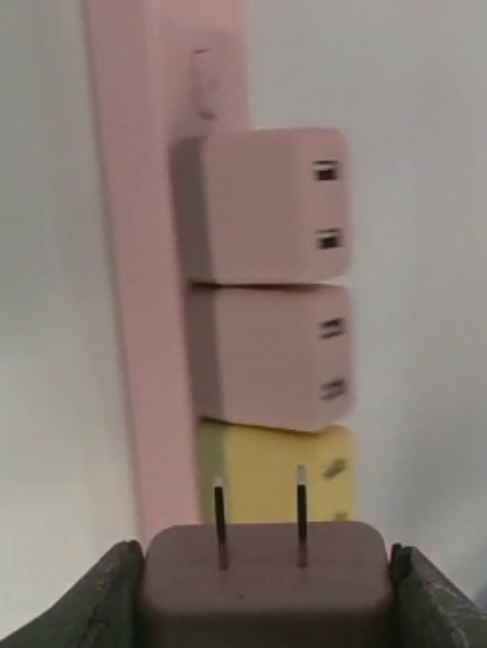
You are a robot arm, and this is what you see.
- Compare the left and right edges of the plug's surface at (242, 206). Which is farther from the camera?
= Left.
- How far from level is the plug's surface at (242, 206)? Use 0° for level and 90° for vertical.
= 86 degrees.
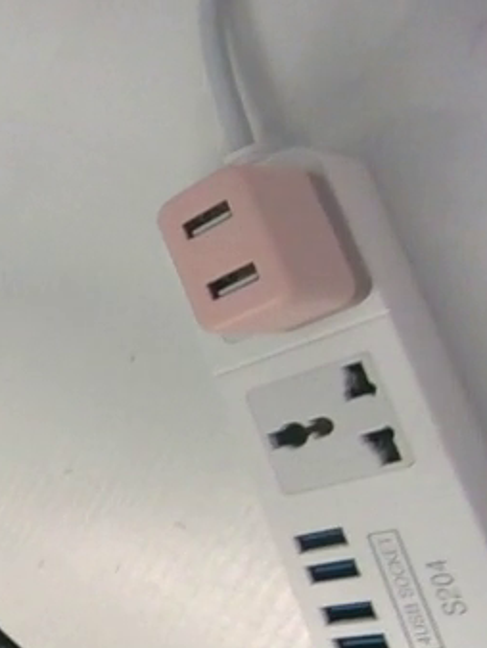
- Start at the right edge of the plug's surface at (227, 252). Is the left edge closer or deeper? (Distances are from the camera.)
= Deeper.
